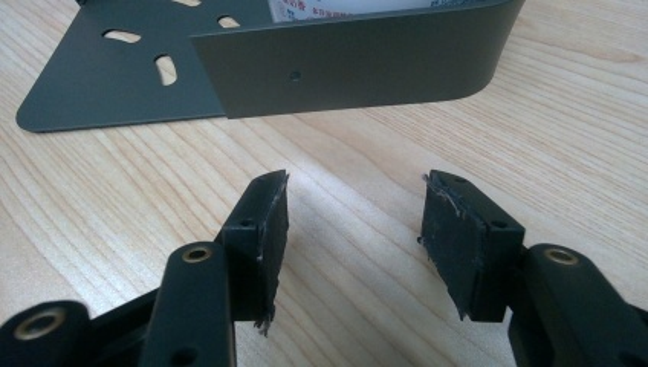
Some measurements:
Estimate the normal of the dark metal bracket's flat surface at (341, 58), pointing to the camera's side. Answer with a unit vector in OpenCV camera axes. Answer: x=0.04, y=0.86, z=-0.50
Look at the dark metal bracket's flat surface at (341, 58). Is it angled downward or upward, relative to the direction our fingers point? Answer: Down.
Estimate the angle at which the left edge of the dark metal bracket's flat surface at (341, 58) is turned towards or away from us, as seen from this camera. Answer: 5° towards.
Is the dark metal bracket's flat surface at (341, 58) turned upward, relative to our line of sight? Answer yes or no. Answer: No.
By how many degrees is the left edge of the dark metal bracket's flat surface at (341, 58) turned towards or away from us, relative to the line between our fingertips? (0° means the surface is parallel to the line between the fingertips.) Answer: 2° towards.
